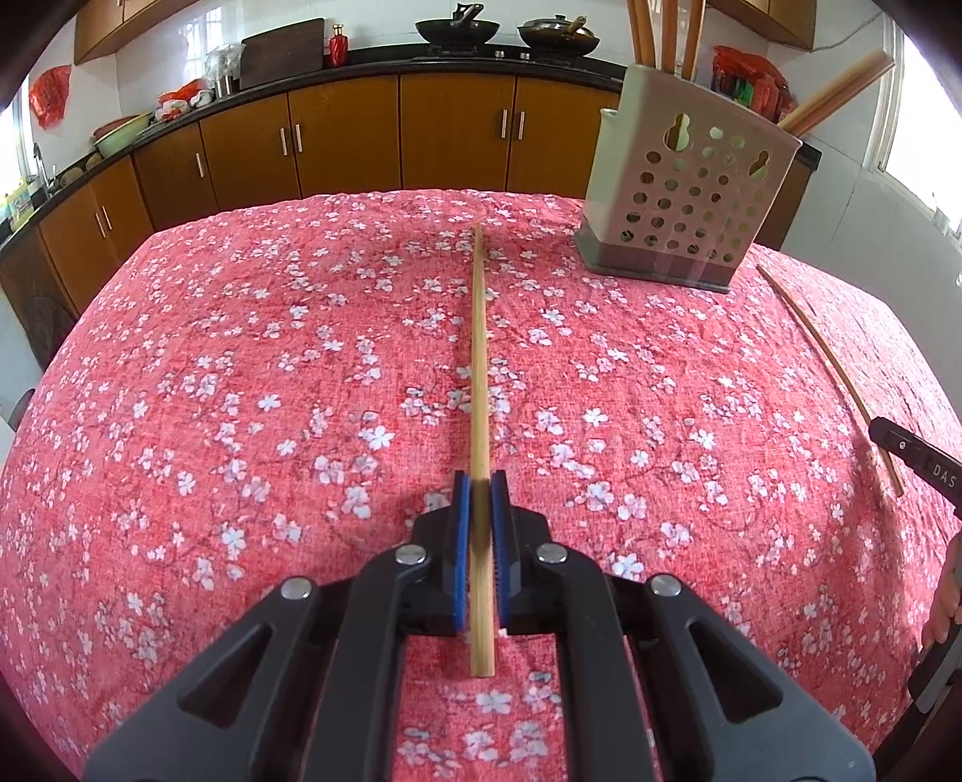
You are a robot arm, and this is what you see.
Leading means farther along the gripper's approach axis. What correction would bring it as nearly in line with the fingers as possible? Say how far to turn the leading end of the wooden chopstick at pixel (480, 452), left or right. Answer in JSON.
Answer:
{"turn": "none", "degrees": 0}
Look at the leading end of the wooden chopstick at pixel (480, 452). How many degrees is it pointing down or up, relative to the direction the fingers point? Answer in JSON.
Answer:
{"direction": "up", "degrees": 35}
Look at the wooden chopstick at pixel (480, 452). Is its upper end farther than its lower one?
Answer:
yep
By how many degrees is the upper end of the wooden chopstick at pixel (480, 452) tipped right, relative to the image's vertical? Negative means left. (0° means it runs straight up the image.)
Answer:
0
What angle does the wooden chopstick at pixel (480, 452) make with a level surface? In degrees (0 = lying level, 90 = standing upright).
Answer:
1°
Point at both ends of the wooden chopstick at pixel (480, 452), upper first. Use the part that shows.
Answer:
(478, 224) and (481, 677)
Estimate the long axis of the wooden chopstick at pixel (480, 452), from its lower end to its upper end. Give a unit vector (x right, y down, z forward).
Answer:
x=-0.01, y=-0.77, z=0.64
